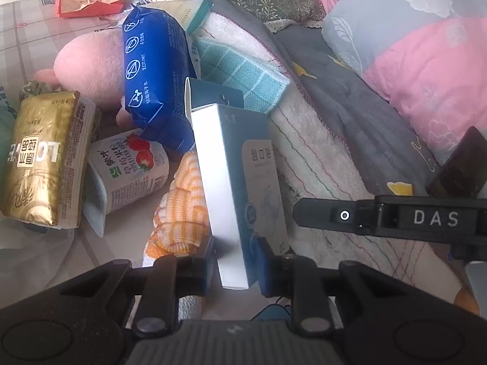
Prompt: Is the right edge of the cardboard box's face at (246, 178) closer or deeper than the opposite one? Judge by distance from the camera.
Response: deeper

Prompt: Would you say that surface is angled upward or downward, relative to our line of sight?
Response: up

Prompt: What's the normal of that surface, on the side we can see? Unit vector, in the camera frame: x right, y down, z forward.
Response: [0.82, -0.16, -0.55]

